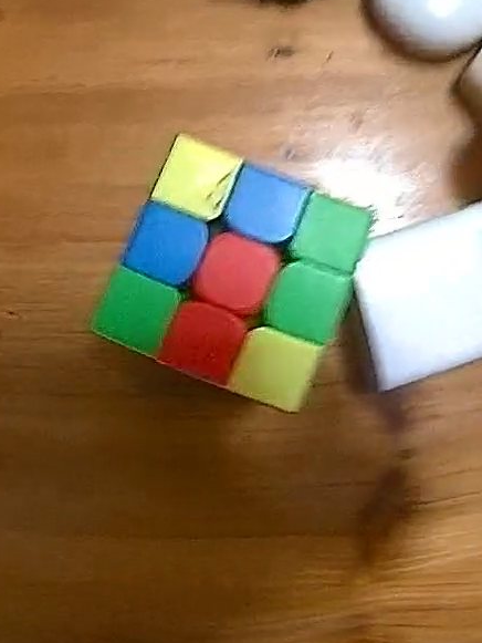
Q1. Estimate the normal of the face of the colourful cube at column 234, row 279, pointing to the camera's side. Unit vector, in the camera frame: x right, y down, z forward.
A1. x=0.01, y=0.01, z=-1.00

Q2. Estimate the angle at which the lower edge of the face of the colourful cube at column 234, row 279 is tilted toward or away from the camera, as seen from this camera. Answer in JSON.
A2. {"direction": "toward", "degrees": 3}

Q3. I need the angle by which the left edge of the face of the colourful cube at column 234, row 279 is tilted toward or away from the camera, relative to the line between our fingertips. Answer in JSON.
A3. {"direction": "away", "degrees": 4}

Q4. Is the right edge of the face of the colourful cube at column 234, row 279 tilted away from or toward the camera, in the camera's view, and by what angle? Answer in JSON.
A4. {"direction": "none", "degrees": 0}

